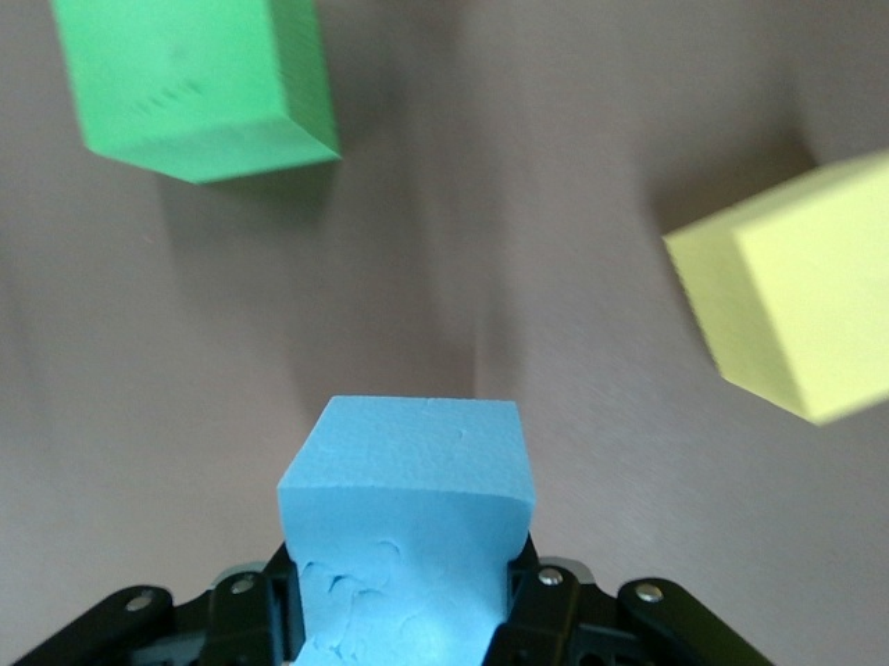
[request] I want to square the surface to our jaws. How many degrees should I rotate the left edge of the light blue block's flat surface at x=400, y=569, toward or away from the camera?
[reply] turn it toward the camera by 1 deg
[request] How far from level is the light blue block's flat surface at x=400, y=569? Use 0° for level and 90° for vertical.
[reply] 3 deg
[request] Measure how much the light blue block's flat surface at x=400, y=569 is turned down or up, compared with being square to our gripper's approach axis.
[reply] down by 1 deg
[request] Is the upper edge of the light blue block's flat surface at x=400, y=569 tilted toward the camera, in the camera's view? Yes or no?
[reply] yes
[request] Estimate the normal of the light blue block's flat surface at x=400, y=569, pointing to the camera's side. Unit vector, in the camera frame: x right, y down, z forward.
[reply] [-0.02, 0.12, -0.99]
